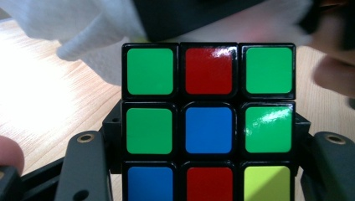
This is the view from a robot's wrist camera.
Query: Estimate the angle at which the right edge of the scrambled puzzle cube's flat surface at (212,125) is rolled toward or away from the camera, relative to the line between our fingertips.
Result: toward by 2 degrees
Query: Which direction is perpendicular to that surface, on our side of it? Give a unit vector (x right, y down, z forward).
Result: (-0.03, 0.07, -1.00)
